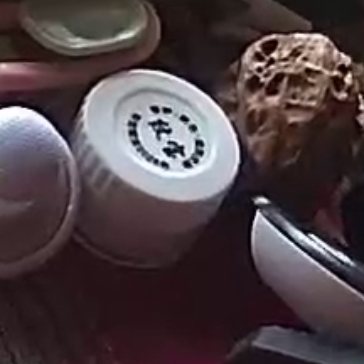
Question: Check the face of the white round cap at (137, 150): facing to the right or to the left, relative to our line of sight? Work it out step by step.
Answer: Normal (right, down, forward): [0.38, -0.59, -0.72]
Result: right

